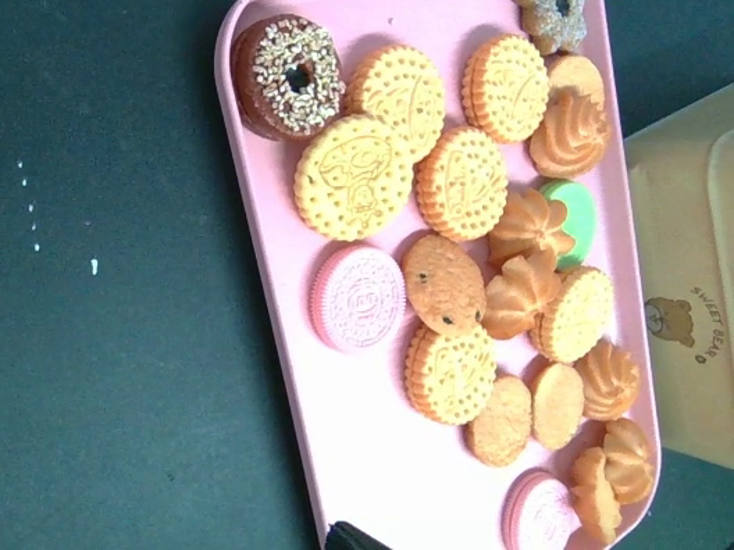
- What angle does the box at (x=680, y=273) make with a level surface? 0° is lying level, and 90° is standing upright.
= 2 deg
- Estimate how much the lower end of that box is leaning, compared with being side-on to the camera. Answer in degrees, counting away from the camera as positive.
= 21
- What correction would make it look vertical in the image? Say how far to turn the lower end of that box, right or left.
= Turn it 4 deg left
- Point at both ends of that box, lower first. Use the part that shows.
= (x=694, y=461) and (x=669, y=94)
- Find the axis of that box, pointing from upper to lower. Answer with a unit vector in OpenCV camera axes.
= (0.13, 0.94, 0.32)
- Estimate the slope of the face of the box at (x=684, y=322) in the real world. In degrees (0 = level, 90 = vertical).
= 88 deg
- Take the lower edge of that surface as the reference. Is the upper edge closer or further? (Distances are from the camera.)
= Closer
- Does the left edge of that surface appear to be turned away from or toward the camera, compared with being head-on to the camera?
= Away
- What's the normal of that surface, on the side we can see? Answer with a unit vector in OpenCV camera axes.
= (-0.67, 0.37, -0.64)
